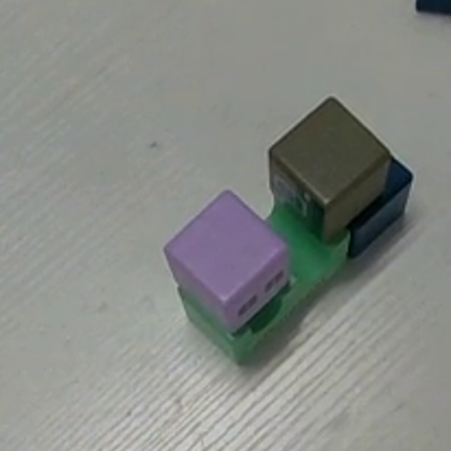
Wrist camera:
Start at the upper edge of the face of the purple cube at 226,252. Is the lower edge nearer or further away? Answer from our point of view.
nearer

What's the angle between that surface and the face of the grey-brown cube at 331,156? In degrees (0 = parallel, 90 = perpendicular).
2 deg

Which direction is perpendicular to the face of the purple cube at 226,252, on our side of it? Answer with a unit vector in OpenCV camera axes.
[-0.11, -0.41, -0.91]

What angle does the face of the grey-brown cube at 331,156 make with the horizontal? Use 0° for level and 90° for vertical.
2 deg

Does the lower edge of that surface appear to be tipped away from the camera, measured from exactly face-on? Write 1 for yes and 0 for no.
0

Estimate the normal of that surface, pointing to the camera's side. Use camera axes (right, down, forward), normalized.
[-0.11, -0.37, -0.92]

